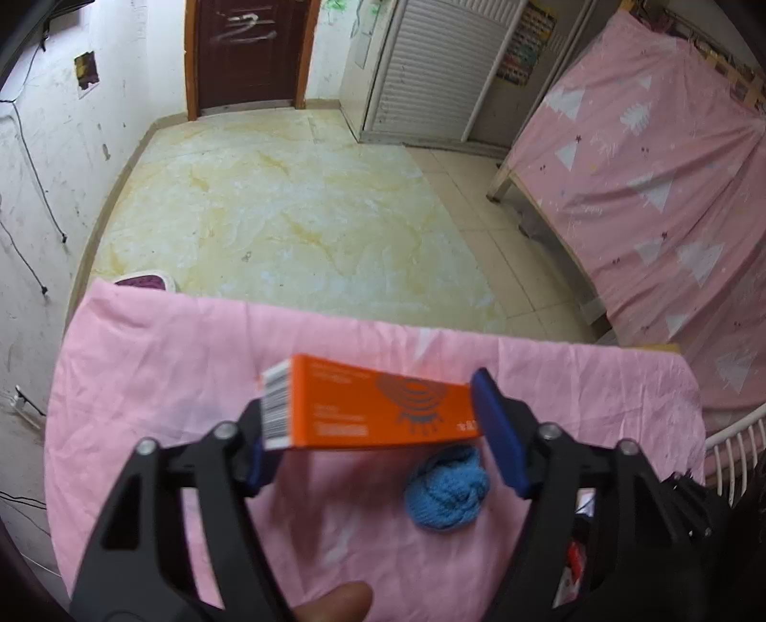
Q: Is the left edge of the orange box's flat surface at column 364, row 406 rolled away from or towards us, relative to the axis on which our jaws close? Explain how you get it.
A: Normal (right, down, forward): [0.63, -0.46, -0.63]
Line between the fingertips: [1.00, 0.01, 0.00]
Result: Towards.
